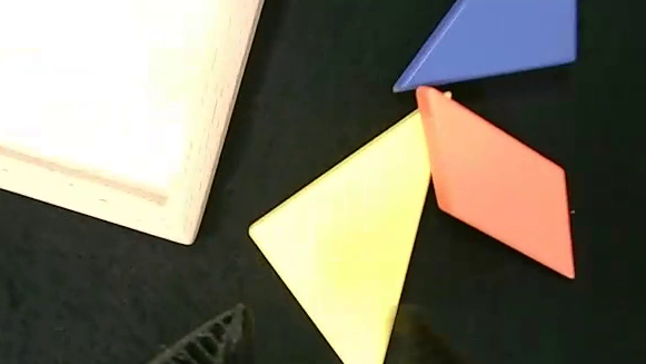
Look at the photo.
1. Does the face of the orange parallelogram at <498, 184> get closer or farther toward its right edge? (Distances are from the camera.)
farther
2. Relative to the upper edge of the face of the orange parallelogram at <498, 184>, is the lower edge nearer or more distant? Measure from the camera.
more distant
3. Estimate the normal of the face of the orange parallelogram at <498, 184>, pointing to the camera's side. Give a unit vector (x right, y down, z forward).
x=0.08, y=0.12, z=-0.99
